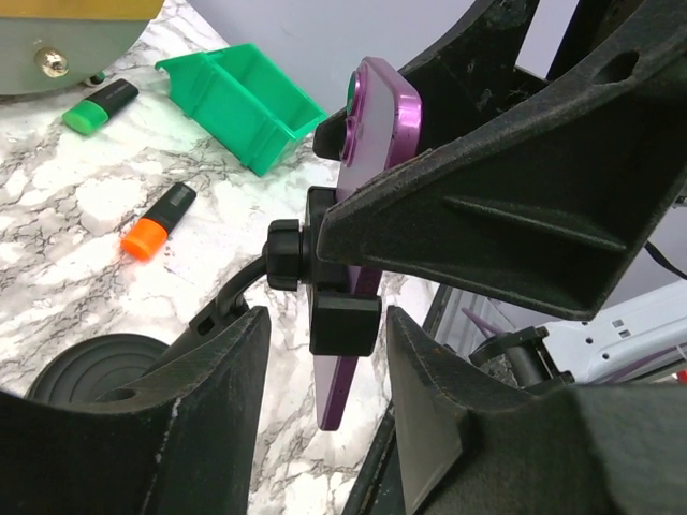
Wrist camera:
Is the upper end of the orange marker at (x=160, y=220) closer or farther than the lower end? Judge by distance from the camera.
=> Farther.
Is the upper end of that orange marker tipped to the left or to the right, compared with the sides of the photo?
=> Right.
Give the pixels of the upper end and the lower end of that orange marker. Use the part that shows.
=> (x=188, y=186) and (x=130, y=255)
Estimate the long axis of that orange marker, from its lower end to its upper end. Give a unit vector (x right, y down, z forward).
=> (0.12, -0.62, 0.78)
